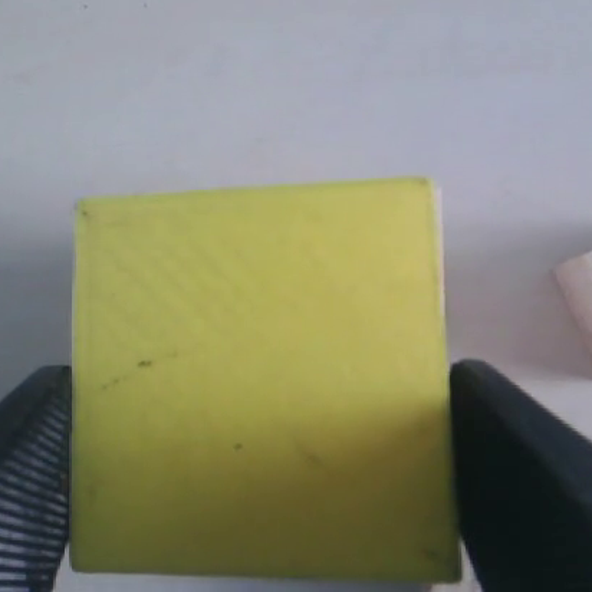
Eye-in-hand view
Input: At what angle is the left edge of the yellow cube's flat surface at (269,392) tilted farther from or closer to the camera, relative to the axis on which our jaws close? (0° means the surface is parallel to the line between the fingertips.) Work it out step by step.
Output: Normal (right, down, forward): [-0.06, -0.05, -1.00]
Line between the fingertips: [1.00, 0.01, 0.08]
Result: 8 degrees farther from the camera
